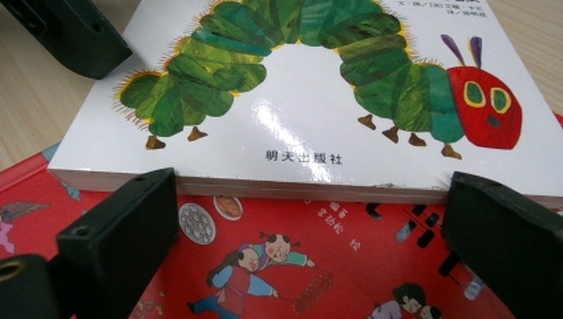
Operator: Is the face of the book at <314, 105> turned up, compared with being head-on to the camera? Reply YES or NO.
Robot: YES
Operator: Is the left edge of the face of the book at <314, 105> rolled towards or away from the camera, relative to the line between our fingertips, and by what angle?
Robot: Towards the camera by 1 degree.
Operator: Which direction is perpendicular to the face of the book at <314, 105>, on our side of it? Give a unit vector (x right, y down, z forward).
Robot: [0.03, -0.52, -0.85]
